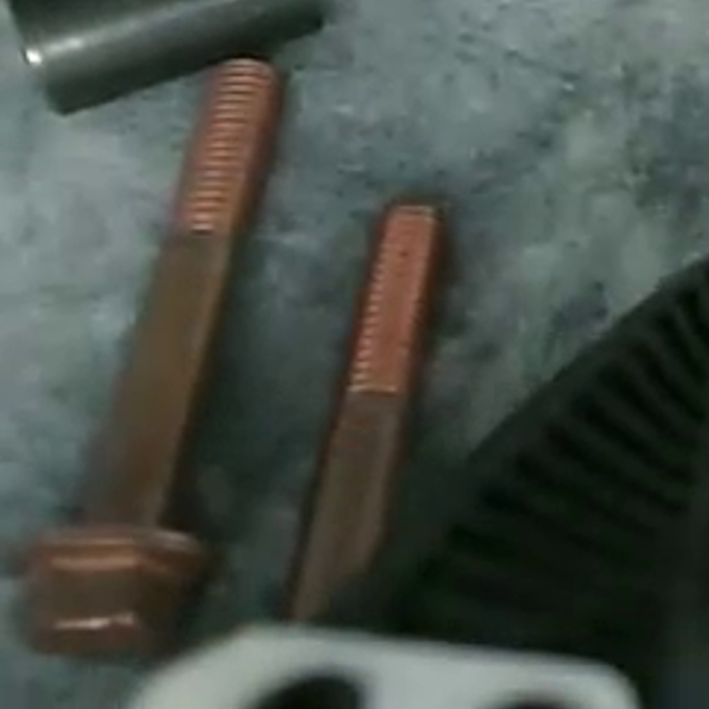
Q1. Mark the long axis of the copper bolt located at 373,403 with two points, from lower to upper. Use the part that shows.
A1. 323,621 and 419,205

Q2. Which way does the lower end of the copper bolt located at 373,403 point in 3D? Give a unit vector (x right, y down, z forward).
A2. (-0.16, 0.91, -0.38)

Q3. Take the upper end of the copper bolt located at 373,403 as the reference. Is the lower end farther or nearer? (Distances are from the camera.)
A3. nearer

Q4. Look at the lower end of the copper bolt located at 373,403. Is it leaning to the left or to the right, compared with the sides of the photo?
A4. left

